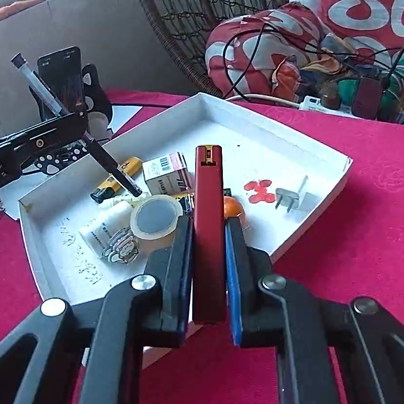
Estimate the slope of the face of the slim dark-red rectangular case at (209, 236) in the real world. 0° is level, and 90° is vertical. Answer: 13 degrees
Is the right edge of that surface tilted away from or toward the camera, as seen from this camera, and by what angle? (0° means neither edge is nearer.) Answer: 2 degrees toward
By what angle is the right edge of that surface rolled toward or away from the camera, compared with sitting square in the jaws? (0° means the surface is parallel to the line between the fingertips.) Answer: 3 degrees toward
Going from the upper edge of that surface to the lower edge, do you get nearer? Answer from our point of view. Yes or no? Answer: Yes
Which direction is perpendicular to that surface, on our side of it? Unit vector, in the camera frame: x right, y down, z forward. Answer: (-0.06, -0.52, -0.85)
